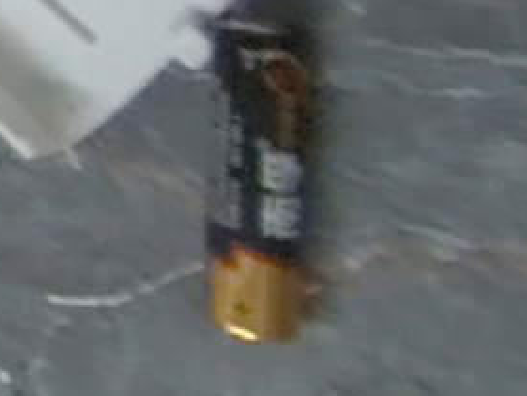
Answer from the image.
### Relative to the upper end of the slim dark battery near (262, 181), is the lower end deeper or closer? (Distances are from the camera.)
deeper

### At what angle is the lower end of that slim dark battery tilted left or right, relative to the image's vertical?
2 degrees left

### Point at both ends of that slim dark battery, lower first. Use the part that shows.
(256, 343) and (269, 23)

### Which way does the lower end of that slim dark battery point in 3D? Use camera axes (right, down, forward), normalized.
[-0.11, 0.97, 0.24]

